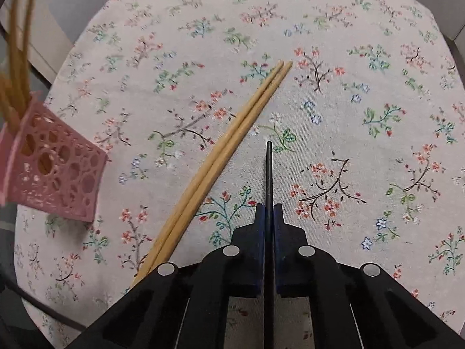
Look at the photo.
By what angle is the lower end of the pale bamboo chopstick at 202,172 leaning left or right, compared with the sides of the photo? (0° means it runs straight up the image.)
33° left
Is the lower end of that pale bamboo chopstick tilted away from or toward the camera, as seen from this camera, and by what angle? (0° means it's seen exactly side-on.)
5° toward
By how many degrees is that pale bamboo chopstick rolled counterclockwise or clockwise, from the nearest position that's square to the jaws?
35° clockwise
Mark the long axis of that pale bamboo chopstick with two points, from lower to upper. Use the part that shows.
135,288 and 283,62
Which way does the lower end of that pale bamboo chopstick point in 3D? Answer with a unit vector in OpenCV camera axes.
x=-0.54, y=0.83, z=-0.12
